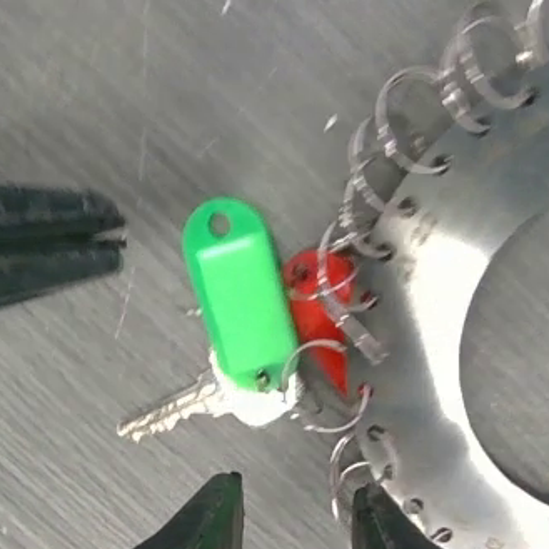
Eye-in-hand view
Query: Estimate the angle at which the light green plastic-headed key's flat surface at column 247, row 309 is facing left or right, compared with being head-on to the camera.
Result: 5° left
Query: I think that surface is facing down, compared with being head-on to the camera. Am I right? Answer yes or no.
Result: yes
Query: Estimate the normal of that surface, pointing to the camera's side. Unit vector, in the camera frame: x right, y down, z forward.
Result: [-0.05, 0.17, -0.98]
